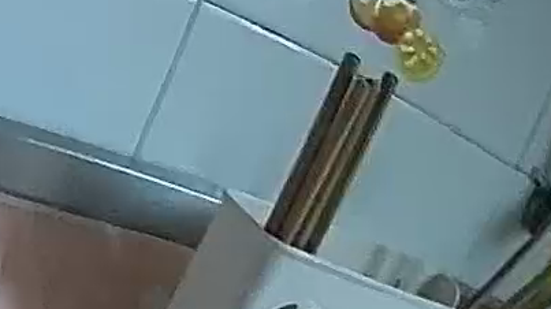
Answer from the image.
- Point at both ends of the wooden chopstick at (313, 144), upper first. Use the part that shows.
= (353, 53) and (271, 235)
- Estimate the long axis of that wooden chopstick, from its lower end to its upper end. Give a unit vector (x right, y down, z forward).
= (0.36, -0.78, -0.51)
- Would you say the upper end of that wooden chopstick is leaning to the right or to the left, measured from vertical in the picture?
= to the right
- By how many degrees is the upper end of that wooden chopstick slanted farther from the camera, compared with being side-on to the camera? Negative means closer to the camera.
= -30
